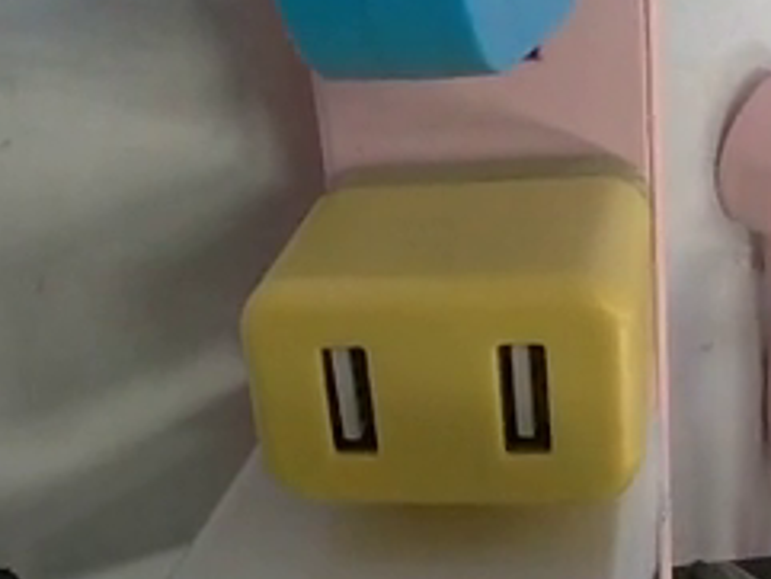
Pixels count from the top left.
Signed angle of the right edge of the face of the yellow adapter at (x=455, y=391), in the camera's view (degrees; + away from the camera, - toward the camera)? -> -10
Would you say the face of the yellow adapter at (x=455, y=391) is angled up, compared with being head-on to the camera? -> no
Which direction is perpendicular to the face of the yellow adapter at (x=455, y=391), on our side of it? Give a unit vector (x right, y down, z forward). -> [-0.22, 0.32, -0.92]
